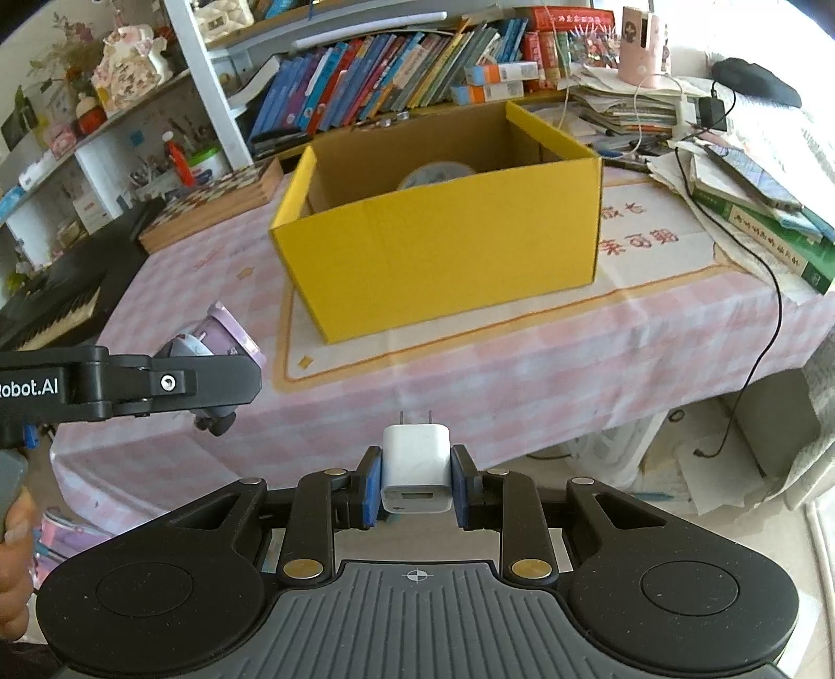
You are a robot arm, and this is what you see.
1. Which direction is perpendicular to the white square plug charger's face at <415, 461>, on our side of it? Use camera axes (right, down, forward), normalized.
x=-0.02, y=-0.71, z=-0.70
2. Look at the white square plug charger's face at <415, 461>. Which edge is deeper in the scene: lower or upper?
Upper.
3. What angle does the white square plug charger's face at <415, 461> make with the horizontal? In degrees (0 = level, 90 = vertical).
11 degrees.
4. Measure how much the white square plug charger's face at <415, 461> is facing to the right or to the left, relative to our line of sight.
Left by 2 degrees.
